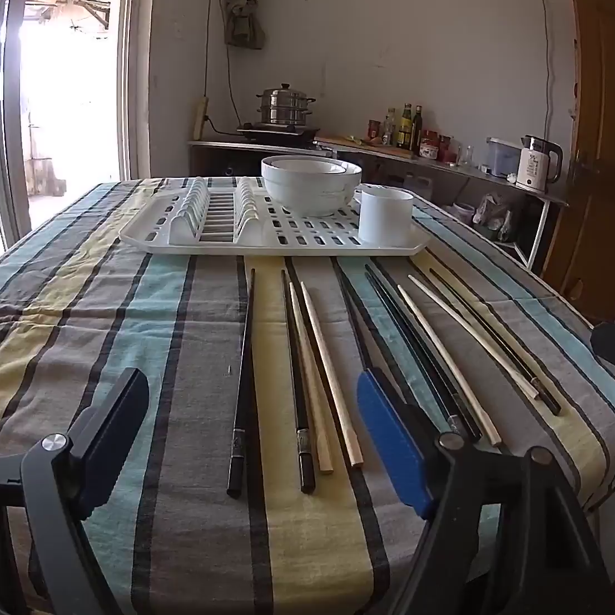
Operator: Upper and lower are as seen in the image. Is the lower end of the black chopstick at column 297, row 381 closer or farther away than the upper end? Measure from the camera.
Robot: closer
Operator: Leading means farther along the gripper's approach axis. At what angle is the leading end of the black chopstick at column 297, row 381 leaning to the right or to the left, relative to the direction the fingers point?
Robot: 2 deg right
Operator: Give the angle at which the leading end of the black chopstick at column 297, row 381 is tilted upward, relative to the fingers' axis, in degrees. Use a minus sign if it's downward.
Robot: 12
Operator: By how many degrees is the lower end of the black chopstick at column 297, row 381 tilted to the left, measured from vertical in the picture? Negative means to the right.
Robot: -6
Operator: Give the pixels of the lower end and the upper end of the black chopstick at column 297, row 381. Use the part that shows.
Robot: column 308, row 493 and column 283, row 269
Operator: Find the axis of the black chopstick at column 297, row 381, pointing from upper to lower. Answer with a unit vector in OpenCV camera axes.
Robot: [0.11, 0.52, -0.84]
